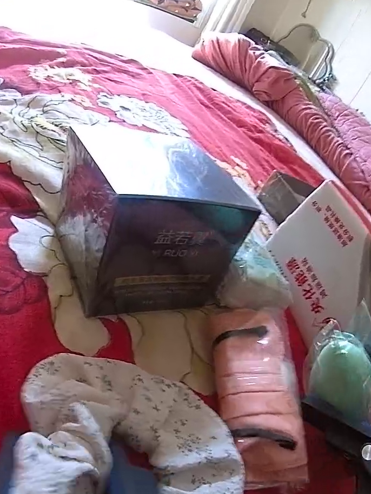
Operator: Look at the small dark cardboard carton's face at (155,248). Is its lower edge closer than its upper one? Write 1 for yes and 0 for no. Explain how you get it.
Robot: Normal (right, down, forward): (0.43, 0.63, -0.65)
Result: 0
